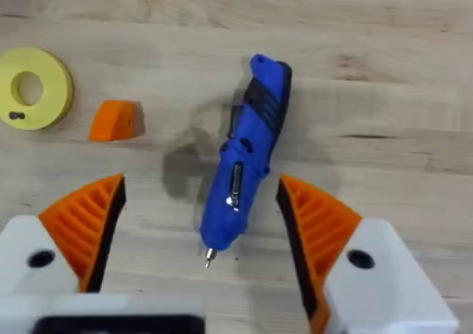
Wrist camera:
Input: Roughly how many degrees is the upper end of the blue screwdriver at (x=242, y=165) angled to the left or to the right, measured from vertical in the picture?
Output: 20° right
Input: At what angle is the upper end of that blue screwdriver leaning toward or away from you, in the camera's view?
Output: 3° toward
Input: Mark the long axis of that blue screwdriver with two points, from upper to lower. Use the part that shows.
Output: (x=280, y=60) and (x=206, y=267)
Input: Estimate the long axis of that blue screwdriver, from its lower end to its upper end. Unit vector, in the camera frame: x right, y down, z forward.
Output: x=0.33, y=-0.94, z=-0.06
